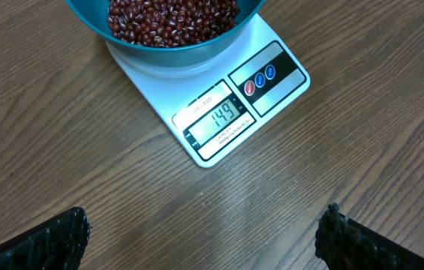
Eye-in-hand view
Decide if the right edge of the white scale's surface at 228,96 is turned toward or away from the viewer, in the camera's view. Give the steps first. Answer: Normal (right, down, forward): (0.08, -0.12, -0.99)
Result: away from the viewer
